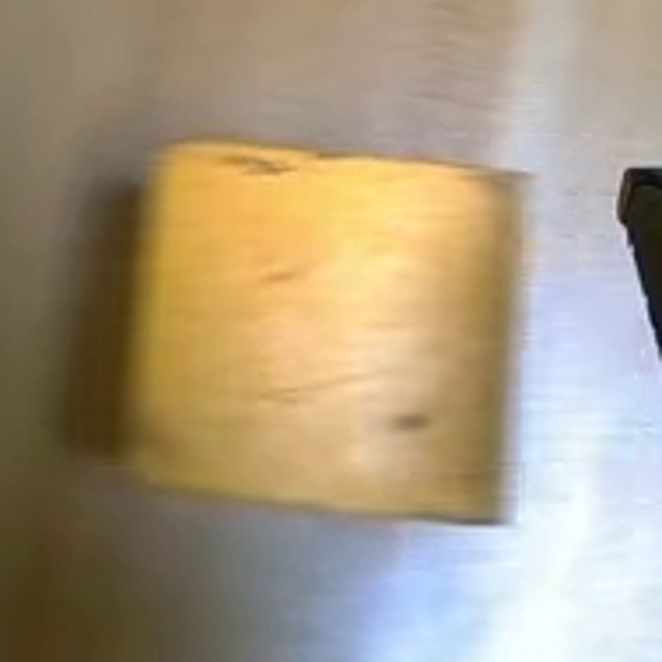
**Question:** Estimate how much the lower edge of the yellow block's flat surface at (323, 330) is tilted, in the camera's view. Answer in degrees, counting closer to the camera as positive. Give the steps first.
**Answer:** Normal (right, down, forward): [0.15, -0.09, -0.99]
Result: 5

